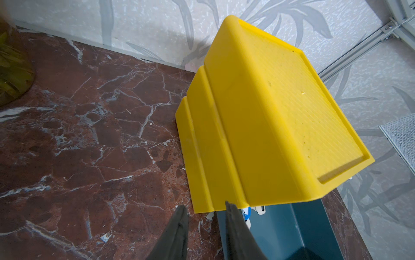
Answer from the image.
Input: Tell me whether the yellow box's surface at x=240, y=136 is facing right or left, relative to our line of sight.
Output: Left.
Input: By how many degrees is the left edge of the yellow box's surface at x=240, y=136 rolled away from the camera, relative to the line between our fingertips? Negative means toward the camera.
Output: 57
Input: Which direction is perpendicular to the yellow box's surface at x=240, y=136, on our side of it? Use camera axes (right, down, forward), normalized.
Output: x=-0.83, y=0.02, z=-0.55
